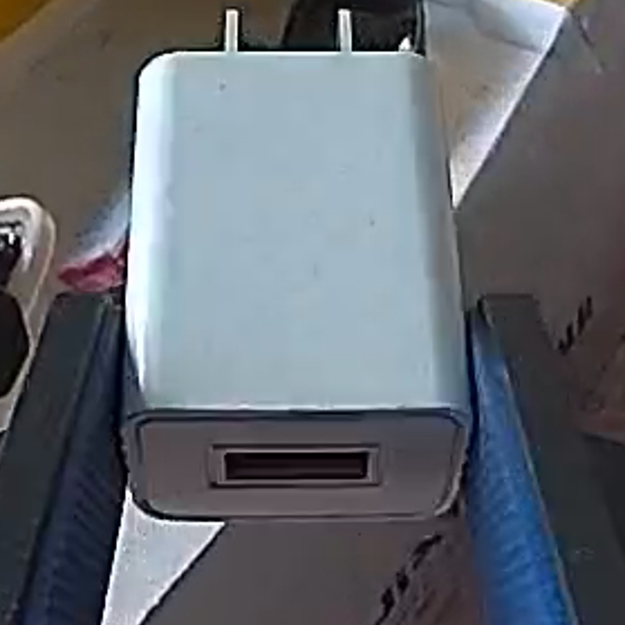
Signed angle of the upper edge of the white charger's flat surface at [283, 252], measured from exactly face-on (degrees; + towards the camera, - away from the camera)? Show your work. Normal (right, down, forward): [0.02, -0.55, -0.84]
Result: -36
